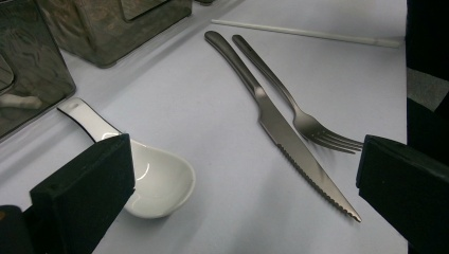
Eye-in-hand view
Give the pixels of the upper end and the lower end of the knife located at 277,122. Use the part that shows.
211,28 and 350,227

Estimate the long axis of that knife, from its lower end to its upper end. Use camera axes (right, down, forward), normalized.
(-0.39, -0.74, 0.54)

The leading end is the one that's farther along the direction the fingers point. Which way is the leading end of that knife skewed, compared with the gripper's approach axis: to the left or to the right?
To the left

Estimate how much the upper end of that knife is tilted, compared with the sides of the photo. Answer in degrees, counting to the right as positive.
-35

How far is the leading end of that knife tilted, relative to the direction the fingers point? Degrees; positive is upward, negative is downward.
36

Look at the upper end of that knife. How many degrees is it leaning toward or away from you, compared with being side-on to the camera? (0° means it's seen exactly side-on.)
35° away from me

